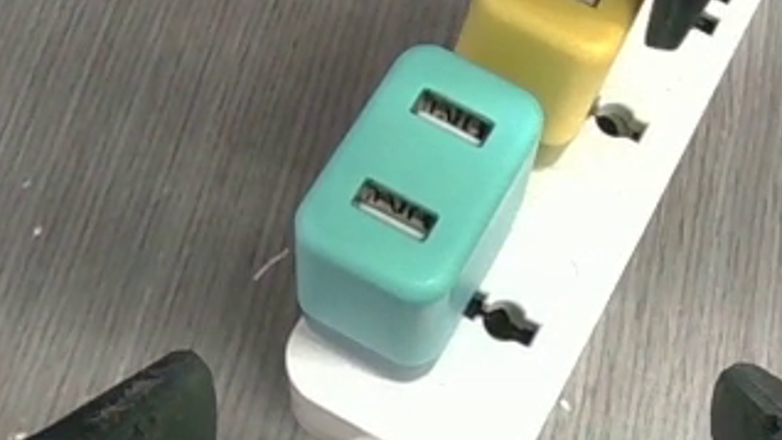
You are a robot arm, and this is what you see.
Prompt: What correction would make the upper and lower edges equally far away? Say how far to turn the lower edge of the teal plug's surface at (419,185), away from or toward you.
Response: turn it 22° away from me

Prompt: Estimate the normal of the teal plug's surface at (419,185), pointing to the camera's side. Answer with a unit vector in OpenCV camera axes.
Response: (0.04, -0.35, -0.94)

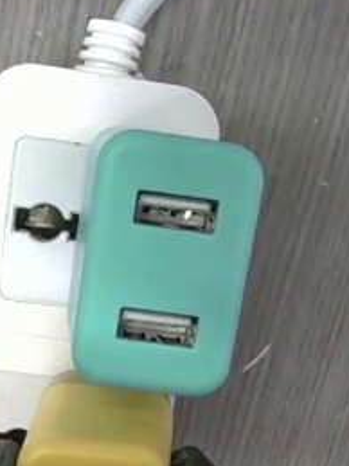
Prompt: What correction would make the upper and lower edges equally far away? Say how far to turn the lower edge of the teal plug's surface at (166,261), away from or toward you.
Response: turn it 9° toward me

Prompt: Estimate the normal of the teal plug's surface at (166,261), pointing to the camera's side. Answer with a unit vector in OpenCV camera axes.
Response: (0.09, 0.13, -0.99)

